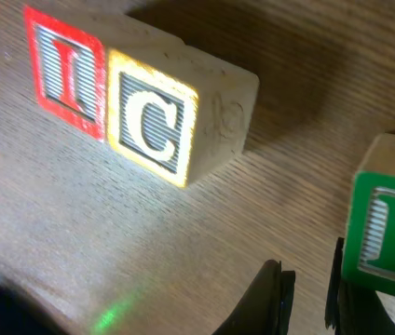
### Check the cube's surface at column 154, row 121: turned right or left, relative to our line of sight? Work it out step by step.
Normal (right, down, forward): (-0.62, 0.36, -0.70)
Result: left

